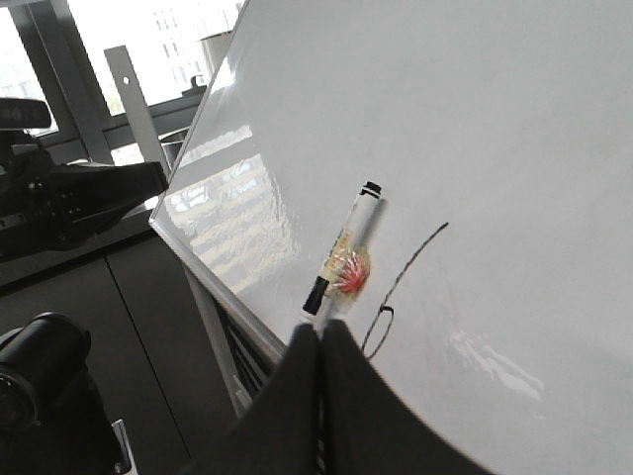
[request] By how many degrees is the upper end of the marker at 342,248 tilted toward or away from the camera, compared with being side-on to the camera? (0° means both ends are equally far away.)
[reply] 1° away
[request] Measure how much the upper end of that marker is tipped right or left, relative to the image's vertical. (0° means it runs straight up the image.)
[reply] 30° right
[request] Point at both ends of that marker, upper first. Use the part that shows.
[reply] 378,185 and 306,311
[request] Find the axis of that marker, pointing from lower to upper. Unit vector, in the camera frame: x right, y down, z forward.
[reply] x=0.50, y=-0.87, z=0.02
